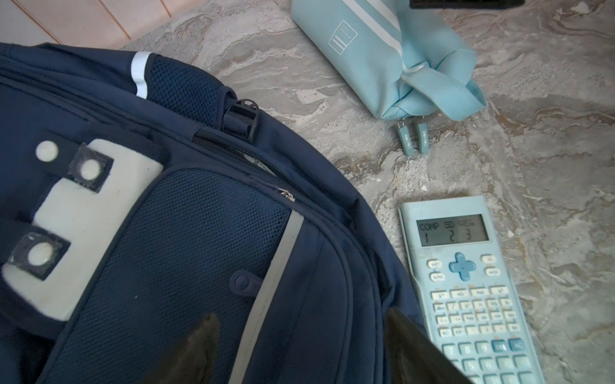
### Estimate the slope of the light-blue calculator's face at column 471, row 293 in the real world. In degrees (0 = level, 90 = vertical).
1 degree.

